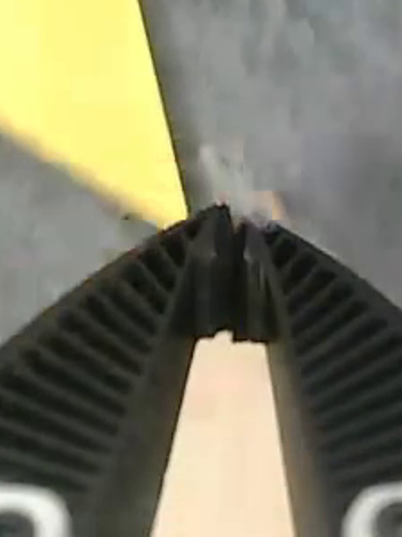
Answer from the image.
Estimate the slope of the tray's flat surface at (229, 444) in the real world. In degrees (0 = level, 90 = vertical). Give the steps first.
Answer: Normal (right, down, forward): [0.00, 0.15, -0.99]
Up: [0.02, 0.09, -1.00]
Result: 3°
